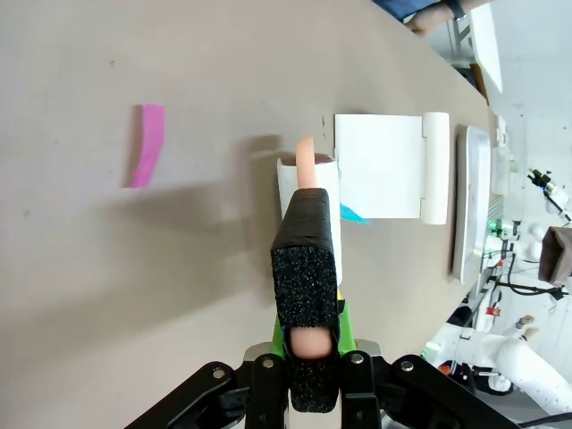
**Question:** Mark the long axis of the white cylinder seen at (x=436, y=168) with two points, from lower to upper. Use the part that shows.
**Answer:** (x=432, y=224) and (x=437, y=112)

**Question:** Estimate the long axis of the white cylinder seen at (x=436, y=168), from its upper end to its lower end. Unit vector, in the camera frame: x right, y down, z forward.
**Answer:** x=0.01, y=0.98, z=0.19

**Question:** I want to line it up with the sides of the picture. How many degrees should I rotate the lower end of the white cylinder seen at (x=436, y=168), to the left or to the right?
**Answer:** Turn it 2 deg right

